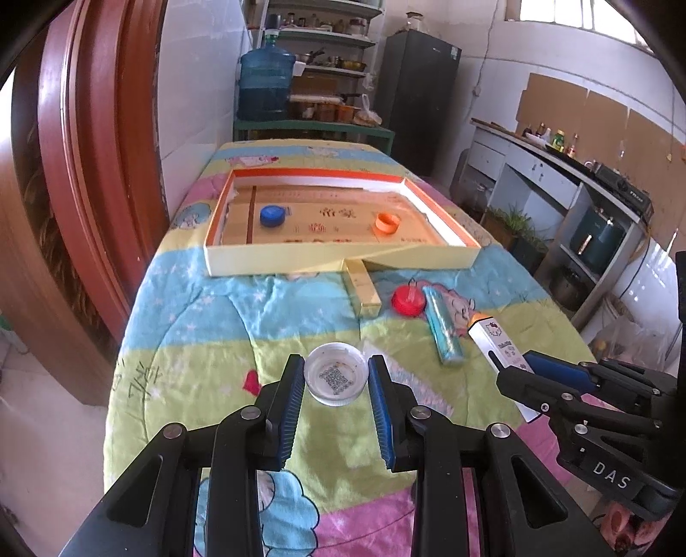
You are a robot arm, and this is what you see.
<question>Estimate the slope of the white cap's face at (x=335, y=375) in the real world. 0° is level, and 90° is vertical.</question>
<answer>18 deg.</answer>
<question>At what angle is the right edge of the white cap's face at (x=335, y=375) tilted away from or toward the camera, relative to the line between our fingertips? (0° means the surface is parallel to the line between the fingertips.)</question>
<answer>3 deg away.</answer>
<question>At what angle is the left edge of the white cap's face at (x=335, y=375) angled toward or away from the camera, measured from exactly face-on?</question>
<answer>3 deg toward.</answer>
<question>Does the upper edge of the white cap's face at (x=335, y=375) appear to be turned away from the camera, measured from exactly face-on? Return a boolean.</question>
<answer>True</answer>
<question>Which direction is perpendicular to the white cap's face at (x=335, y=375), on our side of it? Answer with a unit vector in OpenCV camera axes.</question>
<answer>(0.08, -0.53, -0.84)</answer>
